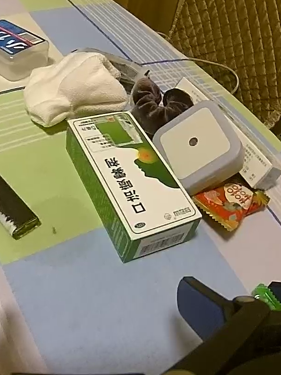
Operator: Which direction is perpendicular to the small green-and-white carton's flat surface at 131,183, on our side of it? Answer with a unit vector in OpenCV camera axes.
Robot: (0.23, -0.62, -0.75)
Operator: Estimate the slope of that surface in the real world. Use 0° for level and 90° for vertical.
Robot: 1°
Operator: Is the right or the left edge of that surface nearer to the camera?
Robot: left
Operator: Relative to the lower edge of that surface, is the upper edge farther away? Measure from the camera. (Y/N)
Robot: Y
